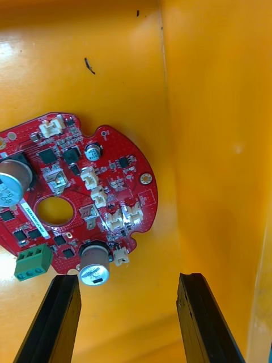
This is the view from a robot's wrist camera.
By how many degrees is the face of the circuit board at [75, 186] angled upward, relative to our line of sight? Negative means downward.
-29
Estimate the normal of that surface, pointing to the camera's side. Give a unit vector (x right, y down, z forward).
x=0.13, y=0.46, z=-0.88
